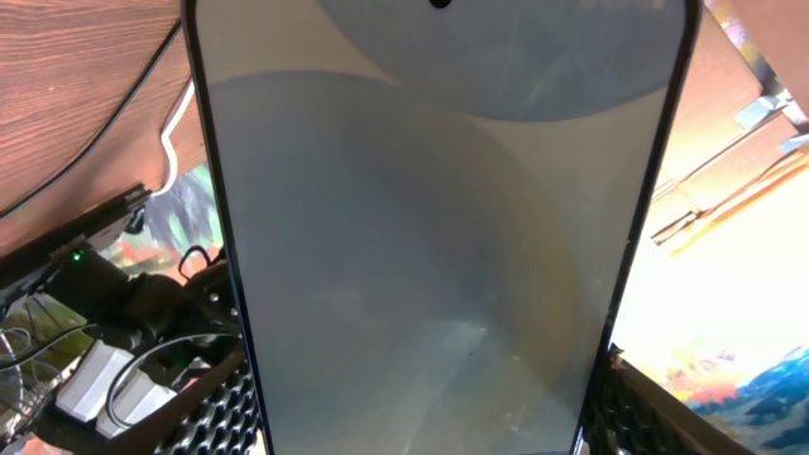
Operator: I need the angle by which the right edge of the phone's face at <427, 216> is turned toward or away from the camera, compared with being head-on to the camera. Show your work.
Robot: Normal (right, down, forward): x=-0.09, y=0.37, z=-0.93
Result: Toward the camera by 2°
